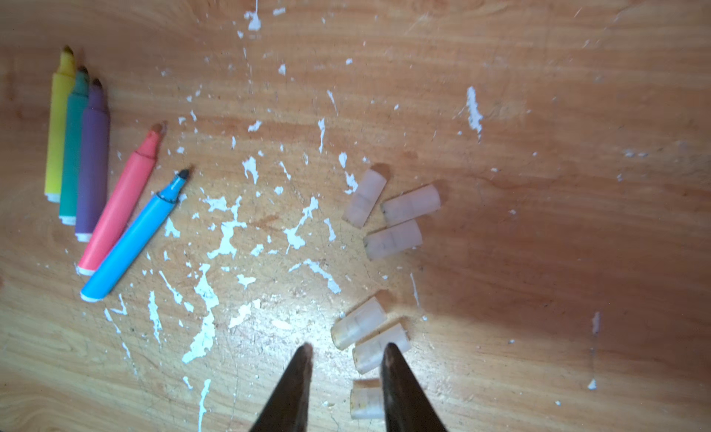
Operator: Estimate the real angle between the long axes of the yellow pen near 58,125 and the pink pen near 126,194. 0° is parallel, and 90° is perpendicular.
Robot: 29°
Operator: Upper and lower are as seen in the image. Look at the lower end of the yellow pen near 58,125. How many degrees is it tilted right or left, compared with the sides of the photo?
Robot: Left by 5°
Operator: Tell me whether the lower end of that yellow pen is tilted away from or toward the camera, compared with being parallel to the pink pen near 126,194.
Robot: Toward
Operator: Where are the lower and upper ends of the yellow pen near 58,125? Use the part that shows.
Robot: 52,202 and 65,45
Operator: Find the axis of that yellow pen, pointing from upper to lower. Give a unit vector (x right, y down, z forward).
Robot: (0.00, 1.00, -0.07)
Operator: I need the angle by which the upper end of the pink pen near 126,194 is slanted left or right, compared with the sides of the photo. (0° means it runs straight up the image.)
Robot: Right by 26°
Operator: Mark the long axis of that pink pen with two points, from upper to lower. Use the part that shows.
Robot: 161,122 and 85,275
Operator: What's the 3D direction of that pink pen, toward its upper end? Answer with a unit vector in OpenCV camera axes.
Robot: (0.48, -0.88, 0.00)
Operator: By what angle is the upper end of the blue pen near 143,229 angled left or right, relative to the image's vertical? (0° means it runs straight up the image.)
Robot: Right by 38°
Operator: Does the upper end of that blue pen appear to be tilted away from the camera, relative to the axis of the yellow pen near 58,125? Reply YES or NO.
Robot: NO
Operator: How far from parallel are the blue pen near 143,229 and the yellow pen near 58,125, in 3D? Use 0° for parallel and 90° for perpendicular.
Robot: 42°
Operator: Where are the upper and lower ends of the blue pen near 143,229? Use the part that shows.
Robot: 188,170 and 87,301
